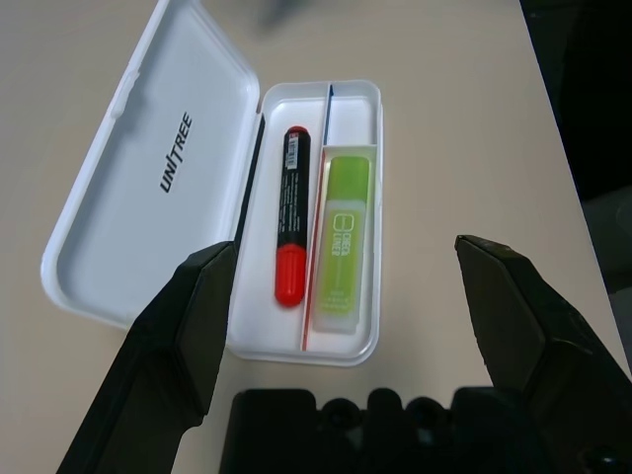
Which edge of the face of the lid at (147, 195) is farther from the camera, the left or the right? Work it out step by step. Normal (right, down, forward): x=0.89, y=-0.10, z=-0.45
Result: right
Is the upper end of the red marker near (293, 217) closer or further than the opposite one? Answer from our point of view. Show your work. Ends: upper (297, 126); lower (289, 306)
Axis, lower to upper (right, down, forward): x=0.01, y=-0.89, z=0.46
Result: further
